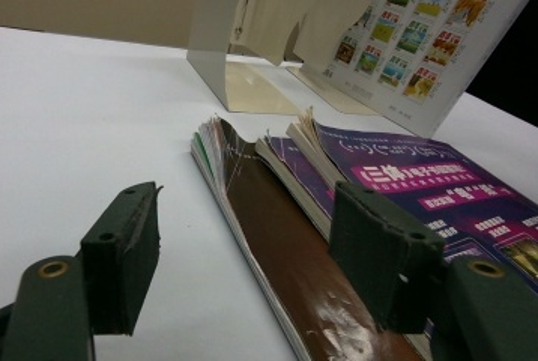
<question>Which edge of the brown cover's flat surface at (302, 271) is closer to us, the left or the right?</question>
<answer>left</answer>
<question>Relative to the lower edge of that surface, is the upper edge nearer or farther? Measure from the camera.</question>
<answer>farther</answer>
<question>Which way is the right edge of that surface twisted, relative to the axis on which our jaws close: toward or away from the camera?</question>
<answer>away</answer>
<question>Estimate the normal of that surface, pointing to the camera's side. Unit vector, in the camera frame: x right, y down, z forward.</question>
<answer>[0.34, -0.77, -0.54]</answer>
